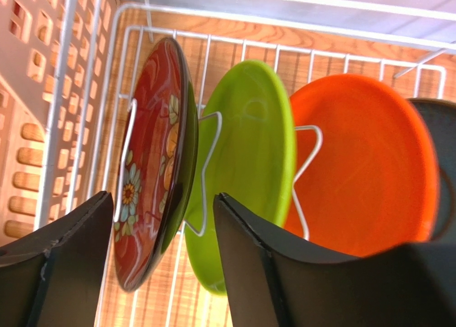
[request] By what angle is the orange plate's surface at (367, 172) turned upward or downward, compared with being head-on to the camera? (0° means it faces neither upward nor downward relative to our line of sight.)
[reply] 7 degrees upward.
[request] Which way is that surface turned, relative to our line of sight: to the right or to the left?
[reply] To the left.
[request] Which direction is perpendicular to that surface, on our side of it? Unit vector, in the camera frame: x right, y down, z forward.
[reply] [-0.89, -0.11, -0.44]
